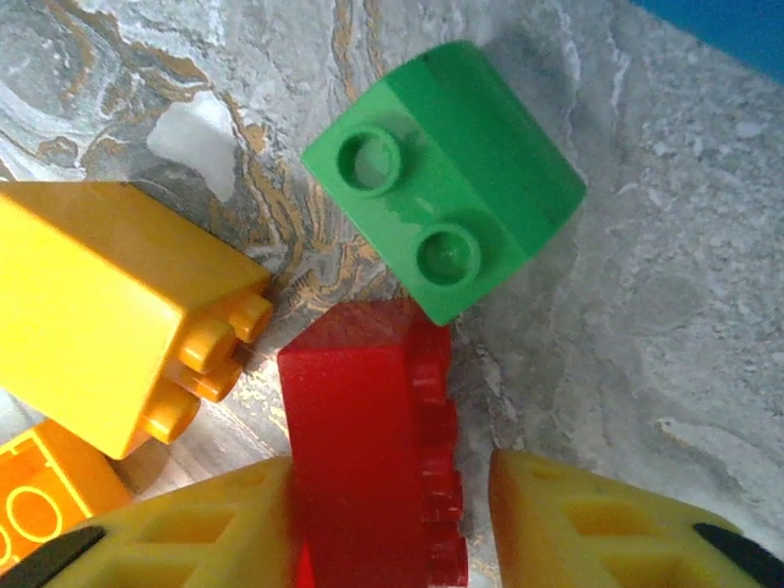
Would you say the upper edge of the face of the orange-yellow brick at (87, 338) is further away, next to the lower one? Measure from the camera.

no

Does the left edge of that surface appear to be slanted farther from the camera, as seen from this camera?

yes

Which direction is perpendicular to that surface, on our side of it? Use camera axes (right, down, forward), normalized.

[-0.16, 0.23, -0.96]

